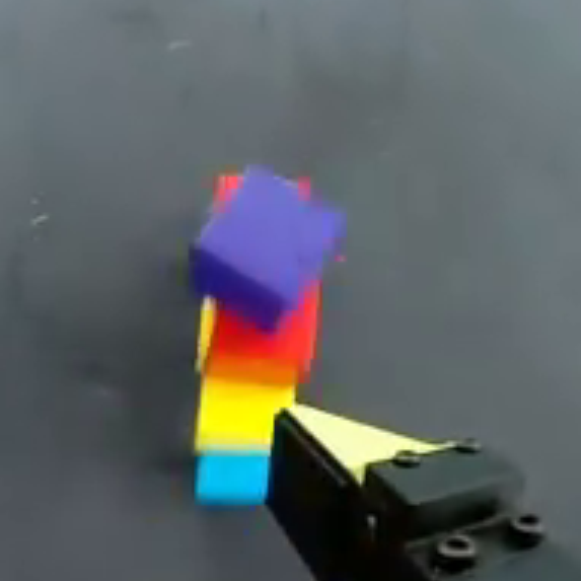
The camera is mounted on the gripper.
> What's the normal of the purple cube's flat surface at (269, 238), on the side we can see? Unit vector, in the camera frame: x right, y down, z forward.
(0.23, -0.36, -0.90)
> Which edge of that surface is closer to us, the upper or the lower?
the lower edge
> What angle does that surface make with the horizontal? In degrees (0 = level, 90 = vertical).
2°
